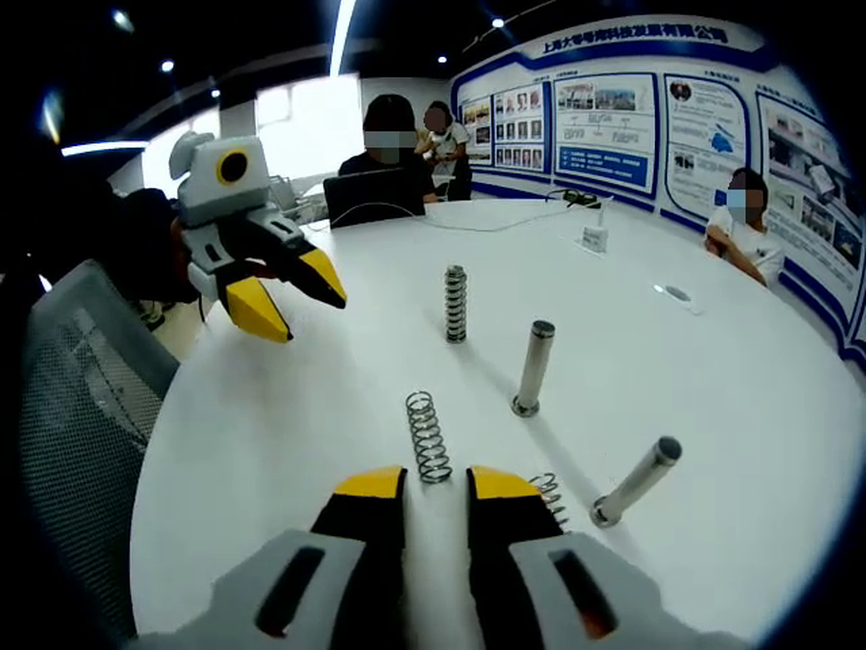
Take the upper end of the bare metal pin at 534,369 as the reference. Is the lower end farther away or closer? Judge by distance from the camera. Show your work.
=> Ends: lower 523,417; upper 543,321
Axis, upper to lower (right, down, forward): [0.07, 0.83, 0.55]
Result: Farther away
